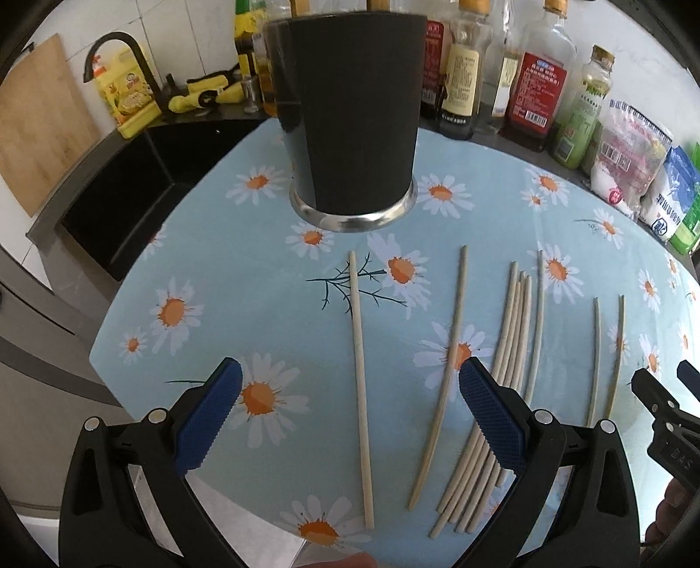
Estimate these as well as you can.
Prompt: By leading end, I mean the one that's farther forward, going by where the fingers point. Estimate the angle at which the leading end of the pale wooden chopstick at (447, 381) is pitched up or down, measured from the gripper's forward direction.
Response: up by 48°

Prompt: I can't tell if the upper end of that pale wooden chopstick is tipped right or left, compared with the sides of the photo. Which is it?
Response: right

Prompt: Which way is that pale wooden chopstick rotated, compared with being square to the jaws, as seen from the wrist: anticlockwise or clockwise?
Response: clockwise

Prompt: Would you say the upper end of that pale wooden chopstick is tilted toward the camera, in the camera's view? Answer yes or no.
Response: no

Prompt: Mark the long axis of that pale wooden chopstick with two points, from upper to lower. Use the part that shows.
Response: (464, 246) and (410, 510)

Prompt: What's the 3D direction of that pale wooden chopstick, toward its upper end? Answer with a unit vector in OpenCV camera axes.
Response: (0.29, -0.85, 0.44)

